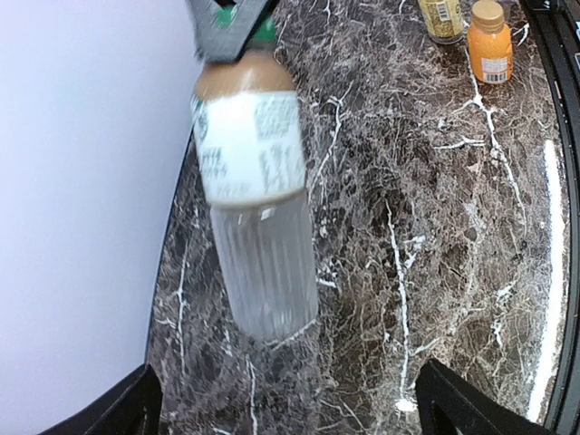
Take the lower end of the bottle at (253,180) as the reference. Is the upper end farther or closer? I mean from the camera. Closer.
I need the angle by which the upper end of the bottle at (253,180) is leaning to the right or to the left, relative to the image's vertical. 9 deg to the left.
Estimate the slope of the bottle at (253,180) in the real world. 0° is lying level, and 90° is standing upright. 36 deg.
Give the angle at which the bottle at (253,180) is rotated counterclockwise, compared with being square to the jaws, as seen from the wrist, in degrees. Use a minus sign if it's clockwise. 6
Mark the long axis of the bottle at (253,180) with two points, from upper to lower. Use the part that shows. (231,21) and (280,339)
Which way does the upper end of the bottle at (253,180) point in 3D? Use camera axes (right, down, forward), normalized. (-0.11, -0.93, -0.36)
